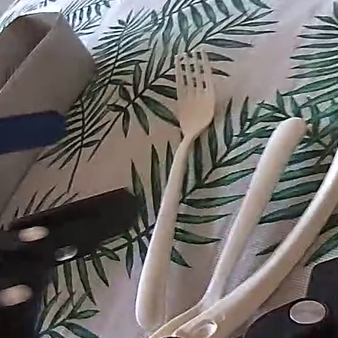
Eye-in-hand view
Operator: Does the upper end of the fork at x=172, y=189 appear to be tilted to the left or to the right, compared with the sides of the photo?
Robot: right
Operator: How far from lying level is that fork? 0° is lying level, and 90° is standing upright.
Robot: 4 deg
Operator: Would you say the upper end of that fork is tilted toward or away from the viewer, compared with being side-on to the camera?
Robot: away
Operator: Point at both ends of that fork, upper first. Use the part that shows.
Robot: x=211, y=51 and x=147, y=330
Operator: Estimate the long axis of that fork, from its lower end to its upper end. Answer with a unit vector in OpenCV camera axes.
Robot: [0.22, -0.78, 0.58]
